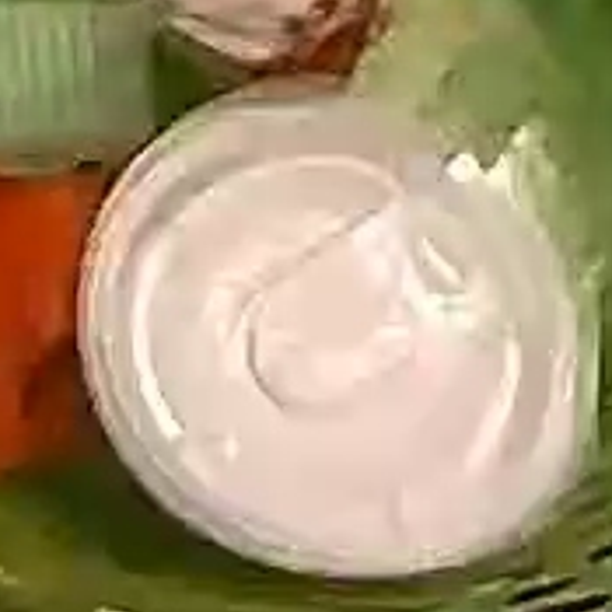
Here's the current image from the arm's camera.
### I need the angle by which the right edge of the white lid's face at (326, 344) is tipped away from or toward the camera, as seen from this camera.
Away by 2°

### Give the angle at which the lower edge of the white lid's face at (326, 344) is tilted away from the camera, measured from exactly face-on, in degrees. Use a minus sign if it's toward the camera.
-11

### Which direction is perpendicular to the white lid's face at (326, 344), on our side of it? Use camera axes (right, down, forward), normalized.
x=0.03, y=-0.21, z=-0.98

